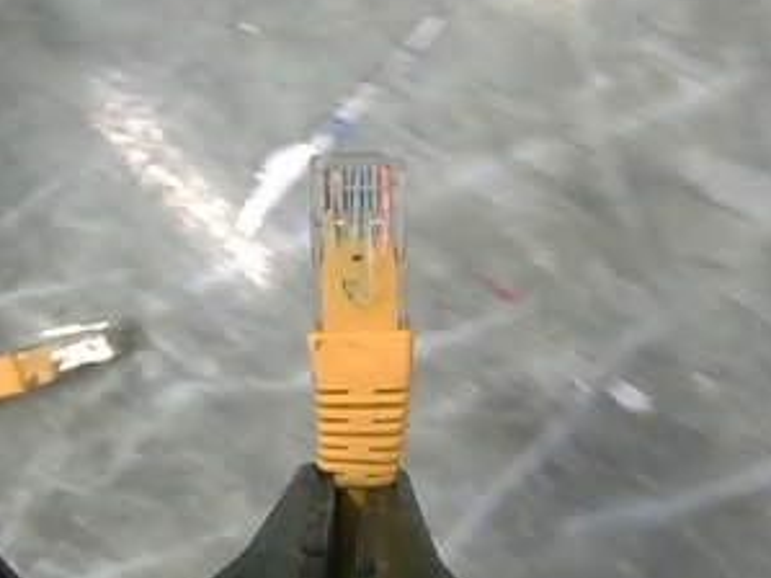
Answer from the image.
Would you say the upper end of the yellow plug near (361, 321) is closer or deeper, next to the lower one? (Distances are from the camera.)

Closer.

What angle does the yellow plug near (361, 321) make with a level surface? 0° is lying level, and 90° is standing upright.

8 degrees.

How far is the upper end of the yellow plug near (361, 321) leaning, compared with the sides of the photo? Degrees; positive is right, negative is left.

1

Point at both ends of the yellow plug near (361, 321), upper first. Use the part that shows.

(362, 153) and (359, 486)

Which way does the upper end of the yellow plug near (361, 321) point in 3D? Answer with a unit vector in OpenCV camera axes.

(0.02, -0.97, -0.24)

